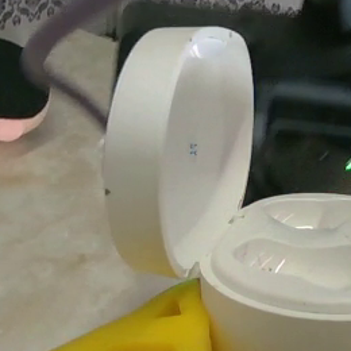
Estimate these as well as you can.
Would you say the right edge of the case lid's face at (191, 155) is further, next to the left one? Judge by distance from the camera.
Yes
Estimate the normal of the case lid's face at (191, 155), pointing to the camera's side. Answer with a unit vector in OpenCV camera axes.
[0.94, 0.05, -0.34]
